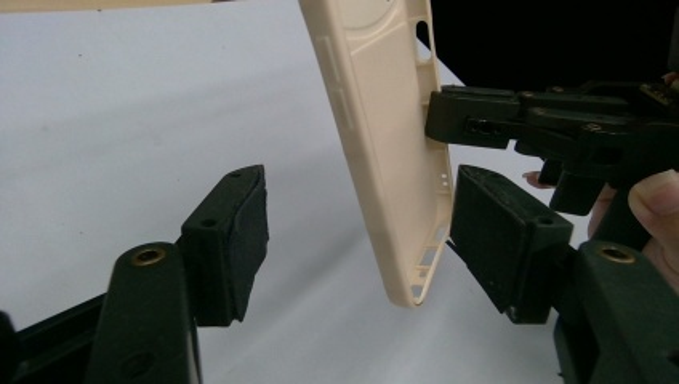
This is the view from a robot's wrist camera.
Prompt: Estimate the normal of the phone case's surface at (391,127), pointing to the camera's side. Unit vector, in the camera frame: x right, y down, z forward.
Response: x=0.85, y=-0.02, z=-0.53

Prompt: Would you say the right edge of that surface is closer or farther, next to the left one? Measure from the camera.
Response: Farther.

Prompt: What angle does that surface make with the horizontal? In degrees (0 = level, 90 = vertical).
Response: 41°.

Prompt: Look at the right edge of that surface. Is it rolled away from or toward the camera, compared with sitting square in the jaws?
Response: Away.

